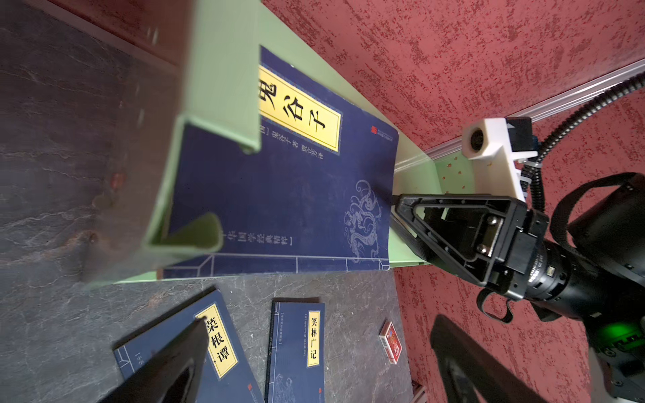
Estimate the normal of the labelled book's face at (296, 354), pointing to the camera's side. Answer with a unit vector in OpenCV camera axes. (0.72, -0.26, -0.65)
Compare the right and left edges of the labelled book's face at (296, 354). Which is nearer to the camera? left
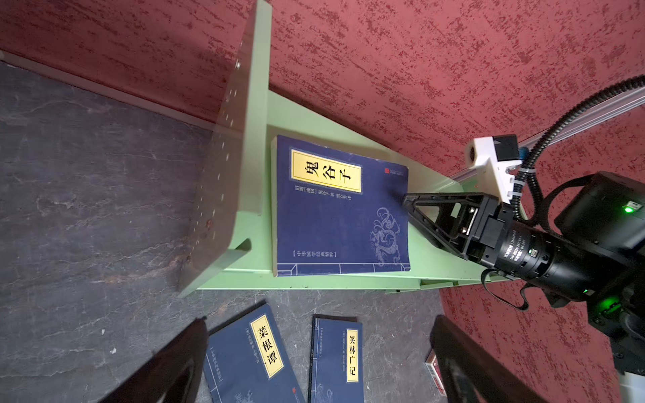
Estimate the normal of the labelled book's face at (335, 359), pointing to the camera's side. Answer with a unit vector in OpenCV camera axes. (0.55, -0.37, -0.75)
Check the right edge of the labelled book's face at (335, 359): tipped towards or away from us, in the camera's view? away
